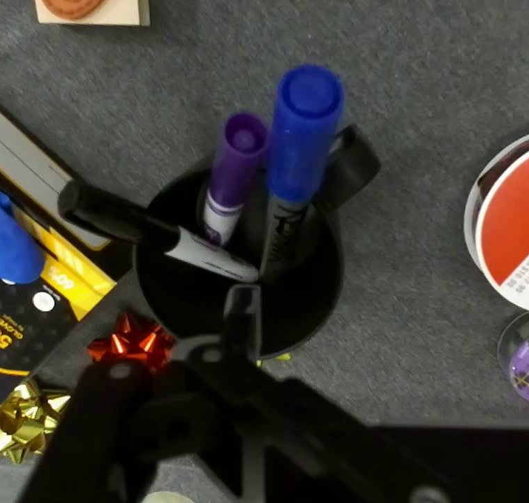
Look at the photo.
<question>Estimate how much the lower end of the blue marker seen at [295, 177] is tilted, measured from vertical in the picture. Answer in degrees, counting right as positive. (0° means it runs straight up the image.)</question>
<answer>-12</answer>
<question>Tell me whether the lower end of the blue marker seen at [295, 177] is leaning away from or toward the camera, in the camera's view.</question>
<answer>away from the camera</answer>
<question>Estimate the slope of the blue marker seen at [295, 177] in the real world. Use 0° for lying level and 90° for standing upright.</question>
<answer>51 degrees</answer>
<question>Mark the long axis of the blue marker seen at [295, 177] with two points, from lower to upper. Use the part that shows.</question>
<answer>[274, 281] and [318, 66]</answer>
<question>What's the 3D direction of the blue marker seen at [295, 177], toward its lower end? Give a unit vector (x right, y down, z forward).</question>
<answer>(-0.03, 0.29, 0.96)</answer>
